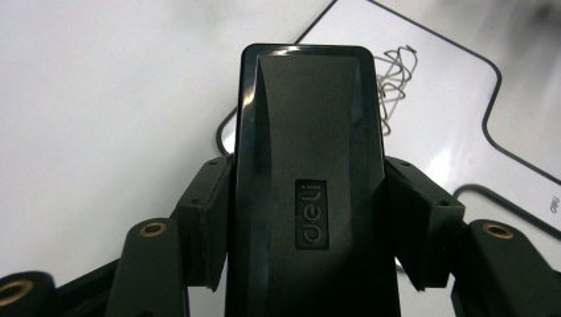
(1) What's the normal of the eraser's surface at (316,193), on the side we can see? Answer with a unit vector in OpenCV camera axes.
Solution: (0.03, -0.30, -0.95)
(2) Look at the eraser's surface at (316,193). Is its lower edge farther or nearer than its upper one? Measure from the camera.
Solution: Nearer
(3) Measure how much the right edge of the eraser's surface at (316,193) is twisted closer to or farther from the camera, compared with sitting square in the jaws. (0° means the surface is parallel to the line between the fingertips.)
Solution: Farther by 2°
